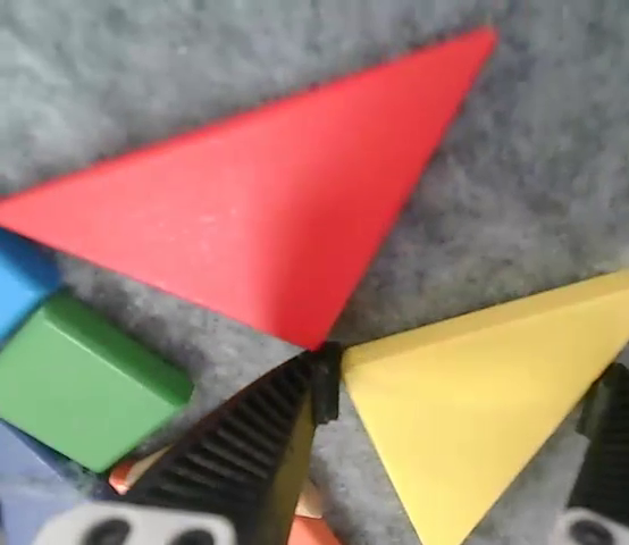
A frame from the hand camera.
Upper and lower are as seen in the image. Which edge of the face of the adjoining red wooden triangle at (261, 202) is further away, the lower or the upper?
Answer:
lower
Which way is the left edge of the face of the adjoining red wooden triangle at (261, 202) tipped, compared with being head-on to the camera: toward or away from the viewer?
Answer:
away
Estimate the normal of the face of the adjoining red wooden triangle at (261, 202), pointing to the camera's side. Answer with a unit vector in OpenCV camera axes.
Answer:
x=-0.11, y=0.45, z=-0.89
